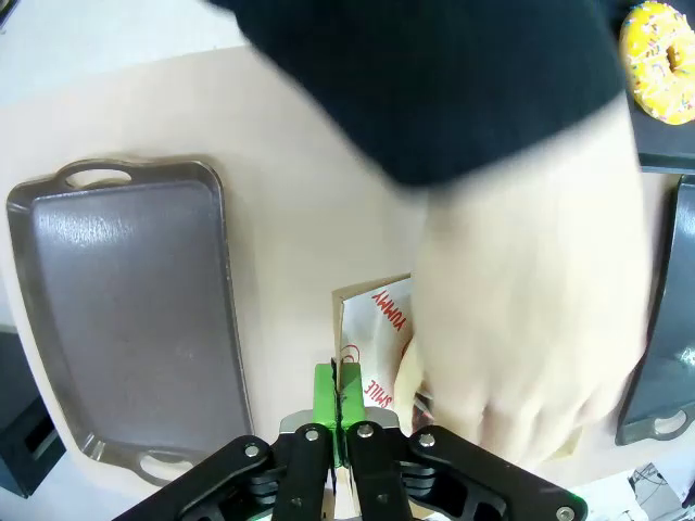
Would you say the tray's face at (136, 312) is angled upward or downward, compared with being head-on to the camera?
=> Down.
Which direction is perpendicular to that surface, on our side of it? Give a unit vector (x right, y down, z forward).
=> [0.00, 0.28, -0.96]
